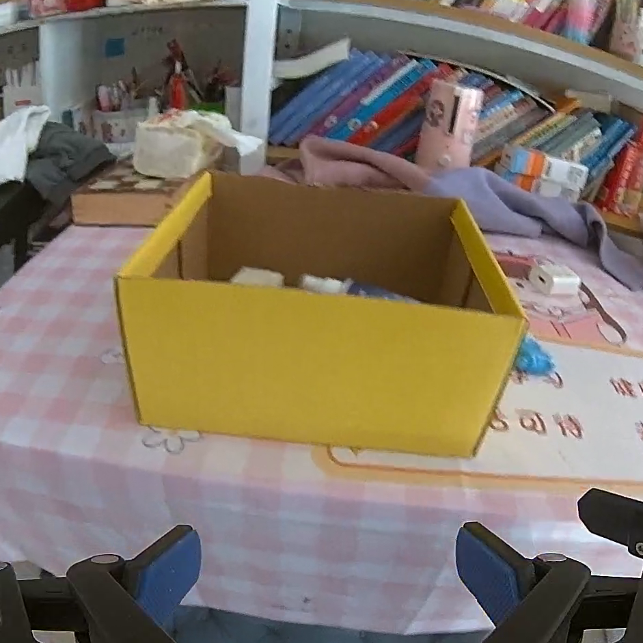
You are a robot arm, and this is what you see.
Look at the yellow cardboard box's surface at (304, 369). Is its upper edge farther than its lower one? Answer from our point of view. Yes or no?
No.
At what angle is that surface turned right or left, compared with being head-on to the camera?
Left by 5 degrees.
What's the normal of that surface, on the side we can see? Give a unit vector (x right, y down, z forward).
(-0.05, 0.54, -0.84)
